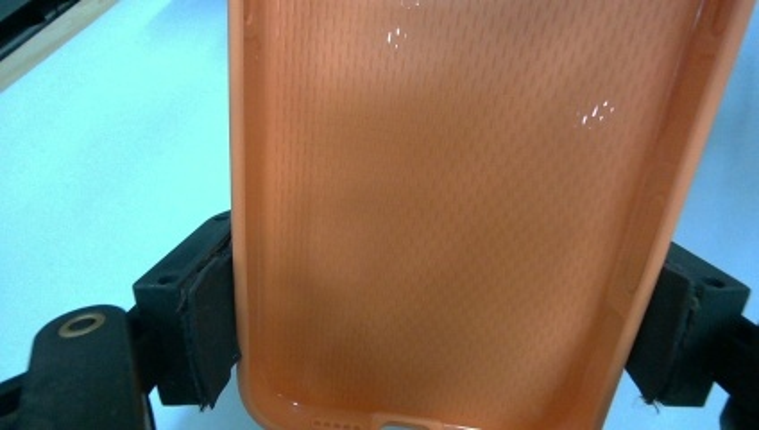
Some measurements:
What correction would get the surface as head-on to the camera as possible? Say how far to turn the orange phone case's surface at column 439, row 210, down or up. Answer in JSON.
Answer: {"turn": "up", "degrees": 11}
